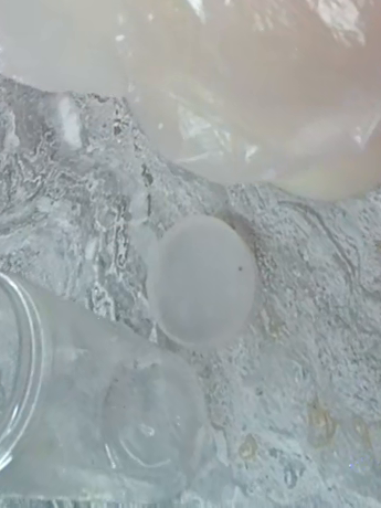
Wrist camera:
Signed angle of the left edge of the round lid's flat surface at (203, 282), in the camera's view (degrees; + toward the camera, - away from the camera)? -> -19
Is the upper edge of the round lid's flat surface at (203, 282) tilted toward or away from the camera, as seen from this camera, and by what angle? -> 7 deg away from the camera
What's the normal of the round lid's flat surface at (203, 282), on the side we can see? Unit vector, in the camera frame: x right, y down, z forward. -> [-0.33, -0.14, -0.93]
